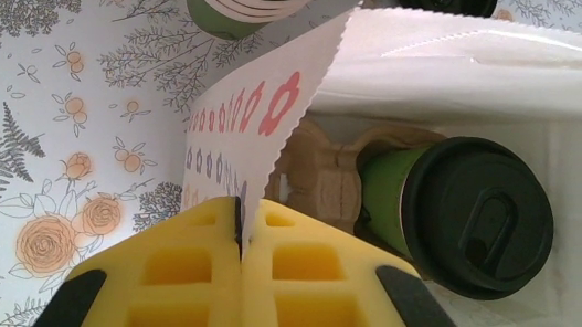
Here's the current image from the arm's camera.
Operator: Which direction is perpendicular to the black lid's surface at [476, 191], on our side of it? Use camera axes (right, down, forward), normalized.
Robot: x=0.10, y=0.06, z=-0.99
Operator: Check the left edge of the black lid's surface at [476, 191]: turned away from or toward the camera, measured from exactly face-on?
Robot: toward
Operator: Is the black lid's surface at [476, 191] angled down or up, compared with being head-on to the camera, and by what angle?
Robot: down by 6°
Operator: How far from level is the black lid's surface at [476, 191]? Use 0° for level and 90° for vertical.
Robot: 12°
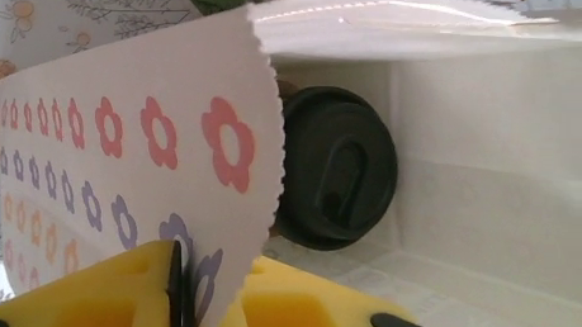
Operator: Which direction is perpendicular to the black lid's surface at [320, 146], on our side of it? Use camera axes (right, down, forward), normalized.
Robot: x=0.51, y=0.08, z=-0.86
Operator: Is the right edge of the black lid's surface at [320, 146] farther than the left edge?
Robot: yes
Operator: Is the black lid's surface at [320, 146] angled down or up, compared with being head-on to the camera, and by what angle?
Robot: down by 3°
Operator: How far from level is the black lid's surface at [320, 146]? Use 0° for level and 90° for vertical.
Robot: 7°
